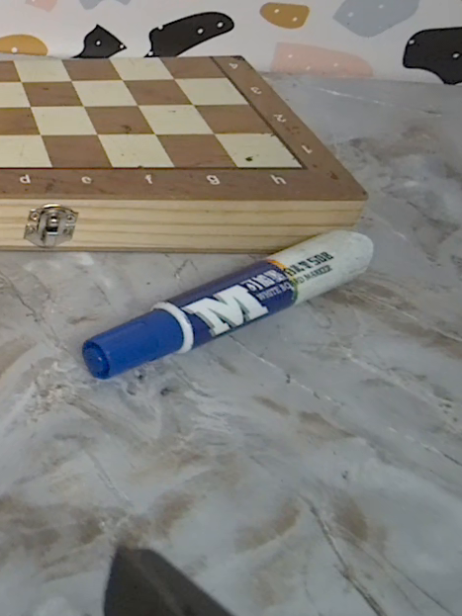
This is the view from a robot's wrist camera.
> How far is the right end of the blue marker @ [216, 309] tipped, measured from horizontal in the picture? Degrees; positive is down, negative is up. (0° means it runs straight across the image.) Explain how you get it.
Ends: right [371, 242]; left [87, 365]
Result: -23
